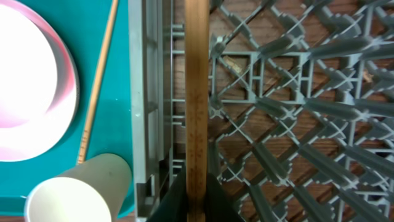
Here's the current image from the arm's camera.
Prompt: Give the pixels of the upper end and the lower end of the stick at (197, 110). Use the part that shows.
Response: (196, 0) and (197, 221)

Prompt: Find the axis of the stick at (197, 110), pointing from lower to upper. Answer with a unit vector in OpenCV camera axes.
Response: [0.00, -0.96, -0.29]

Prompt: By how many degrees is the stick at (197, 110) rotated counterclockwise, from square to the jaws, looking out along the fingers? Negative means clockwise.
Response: 1

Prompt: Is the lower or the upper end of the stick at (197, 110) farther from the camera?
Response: the lower end

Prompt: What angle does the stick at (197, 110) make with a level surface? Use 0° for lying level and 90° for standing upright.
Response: 7 degrees

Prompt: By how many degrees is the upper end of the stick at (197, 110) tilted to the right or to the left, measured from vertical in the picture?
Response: 0 degrees

